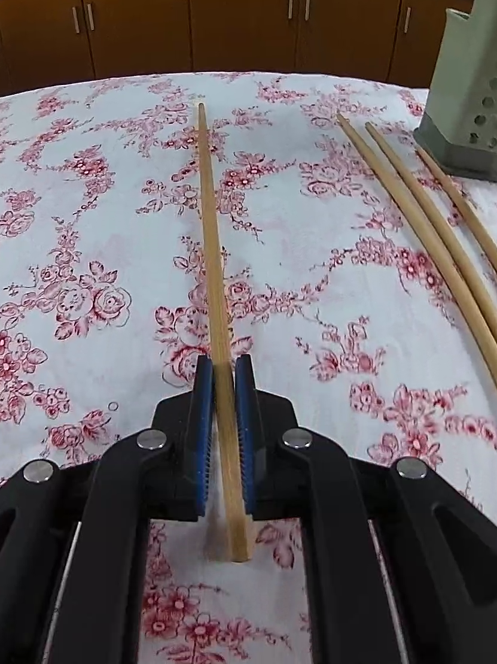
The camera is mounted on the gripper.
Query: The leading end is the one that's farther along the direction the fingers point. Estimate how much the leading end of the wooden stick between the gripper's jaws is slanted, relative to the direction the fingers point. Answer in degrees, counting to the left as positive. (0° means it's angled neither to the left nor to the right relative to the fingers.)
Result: 6
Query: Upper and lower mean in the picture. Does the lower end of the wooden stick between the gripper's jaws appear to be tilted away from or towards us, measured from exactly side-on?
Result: Towards
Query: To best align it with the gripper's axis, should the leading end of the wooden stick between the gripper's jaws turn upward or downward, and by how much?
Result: Turn it 35° down
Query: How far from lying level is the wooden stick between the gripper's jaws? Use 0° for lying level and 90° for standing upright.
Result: 1°
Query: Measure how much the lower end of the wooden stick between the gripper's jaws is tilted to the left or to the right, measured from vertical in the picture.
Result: 5° right
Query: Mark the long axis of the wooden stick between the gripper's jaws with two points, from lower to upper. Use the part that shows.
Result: [240, 561] and [200, 103]
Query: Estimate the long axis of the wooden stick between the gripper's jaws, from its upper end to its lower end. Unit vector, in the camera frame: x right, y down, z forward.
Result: (0.12, 0.86, -0.50)
